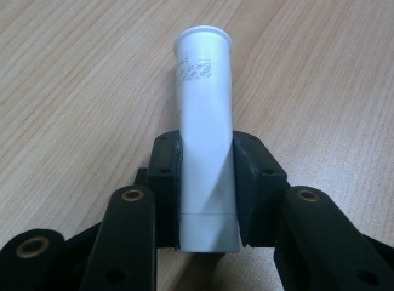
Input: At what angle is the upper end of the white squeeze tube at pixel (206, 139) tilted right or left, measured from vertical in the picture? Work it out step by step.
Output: Ends: upper (201, 26); lower (210, 252)
Result: Left by 2°
